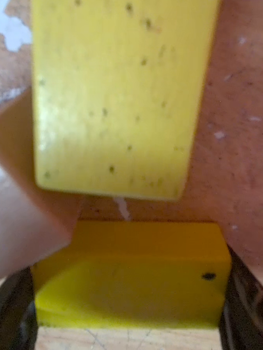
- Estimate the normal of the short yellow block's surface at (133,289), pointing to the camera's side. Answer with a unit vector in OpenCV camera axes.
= [-0.01, 0.49, -0.87]
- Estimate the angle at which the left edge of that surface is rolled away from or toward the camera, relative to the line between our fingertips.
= 0°
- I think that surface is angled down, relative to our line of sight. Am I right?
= yes
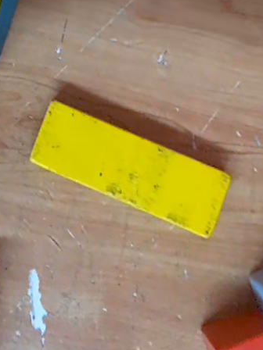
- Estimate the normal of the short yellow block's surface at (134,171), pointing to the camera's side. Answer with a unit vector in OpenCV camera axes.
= [0.11, 0.03, -0.99]
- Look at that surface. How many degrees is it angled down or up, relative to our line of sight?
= down by 1°
